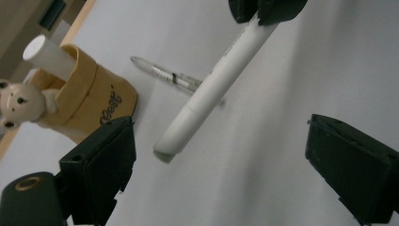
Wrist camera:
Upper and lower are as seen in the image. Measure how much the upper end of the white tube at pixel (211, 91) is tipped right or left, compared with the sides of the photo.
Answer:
right by 38 degrees
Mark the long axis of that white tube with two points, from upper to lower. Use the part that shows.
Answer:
(268, 18) and (159, 158)
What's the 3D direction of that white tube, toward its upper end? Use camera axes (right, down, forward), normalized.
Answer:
x=0.62, y=-0.79, z=0.00
